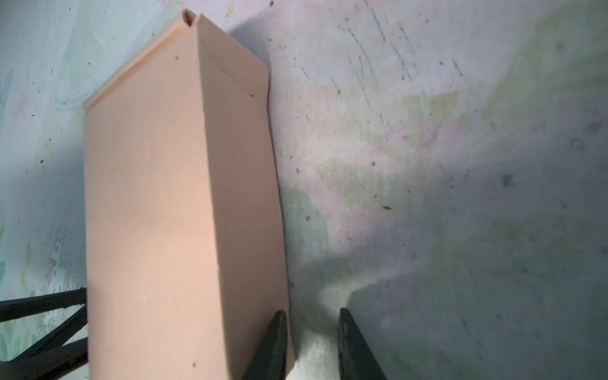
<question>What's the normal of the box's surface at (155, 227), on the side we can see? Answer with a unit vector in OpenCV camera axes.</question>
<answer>(-0.47, -0.07, -0.88)</answer>
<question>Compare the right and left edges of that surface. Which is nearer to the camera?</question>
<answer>right</answer>
